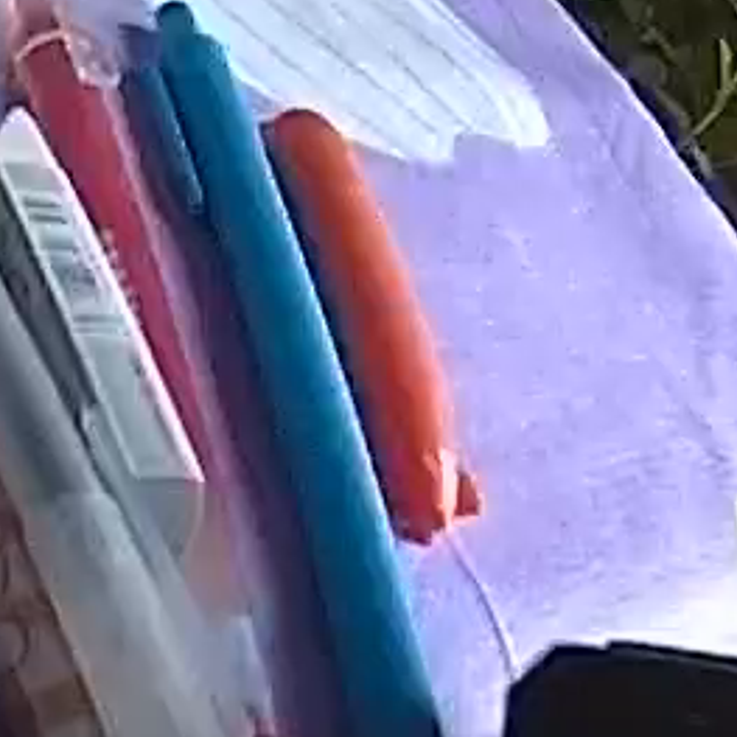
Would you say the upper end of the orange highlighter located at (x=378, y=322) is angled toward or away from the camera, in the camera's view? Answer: Away from the camera
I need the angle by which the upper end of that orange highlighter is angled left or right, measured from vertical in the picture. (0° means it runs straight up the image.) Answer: Left by 19°
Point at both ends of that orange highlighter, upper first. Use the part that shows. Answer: (x=296, y=107) and (x=449, y=541)
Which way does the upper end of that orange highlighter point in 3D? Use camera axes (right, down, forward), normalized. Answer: x=-0.25, y=-0.79, z=0.56
